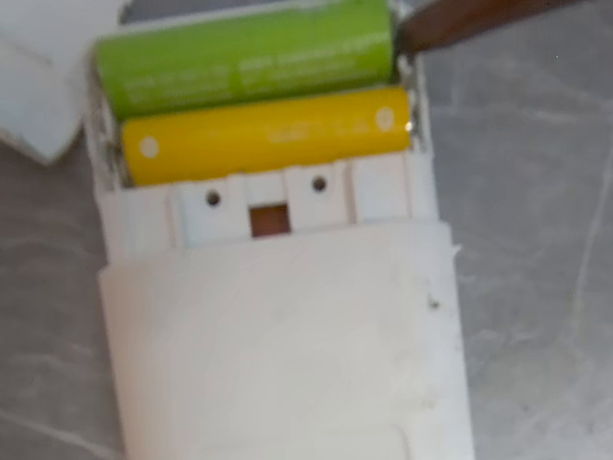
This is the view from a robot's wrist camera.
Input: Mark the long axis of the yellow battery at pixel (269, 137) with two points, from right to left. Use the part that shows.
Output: (410, 116) and (125, 157)
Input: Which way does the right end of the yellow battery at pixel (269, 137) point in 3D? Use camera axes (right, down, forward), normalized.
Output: x=0.99, y=-0.14, z=0.00
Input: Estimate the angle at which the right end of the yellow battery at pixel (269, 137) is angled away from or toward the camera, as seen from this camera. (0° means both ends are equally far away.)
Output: 3 degrees toward.
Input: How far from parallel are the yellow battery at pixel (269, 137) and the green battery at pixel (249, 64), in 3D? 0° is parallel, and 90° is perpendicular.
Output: 4 degrees.
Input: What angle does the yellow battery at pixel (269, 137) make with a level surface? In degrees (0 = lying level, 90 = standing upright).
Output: 1 degree.
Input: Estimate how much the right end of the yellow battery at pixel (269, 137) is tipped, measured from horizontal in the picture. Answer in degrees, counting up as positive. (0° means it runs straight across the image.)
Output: 8
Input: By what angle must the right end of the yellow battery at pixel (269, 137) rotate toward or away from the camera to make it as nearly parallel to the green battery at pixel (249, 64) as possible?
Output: Turn it 2 degrees toward the camera.
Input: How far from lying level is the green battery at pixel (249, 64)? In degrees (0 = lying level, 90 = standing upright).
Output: 1 degree.
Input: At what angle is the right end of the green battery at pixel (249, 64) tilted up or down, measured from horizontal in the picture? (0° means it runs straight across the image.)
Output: 4 degrees up.
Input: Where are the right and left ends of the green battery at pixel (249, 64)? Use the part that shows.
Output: (393, 55) and (97, 74)
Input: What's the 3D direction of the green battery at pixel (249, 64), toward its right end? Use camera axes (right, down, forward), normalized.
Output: x=1.00, y=-0.07, z=-0.04
